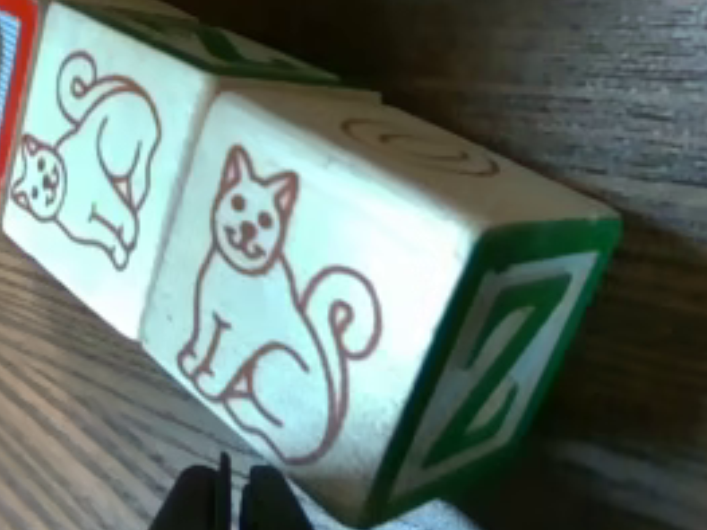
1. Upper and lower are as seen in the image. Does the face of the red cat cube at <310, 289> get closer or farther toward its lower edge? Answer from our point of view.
farther
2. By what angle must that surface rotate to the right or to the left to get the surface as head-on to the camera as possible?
turn it 38 degrees right
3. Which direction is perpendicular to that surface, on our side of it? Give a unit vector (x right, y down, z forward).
x=-0.58, y=0.10, z=-0.81
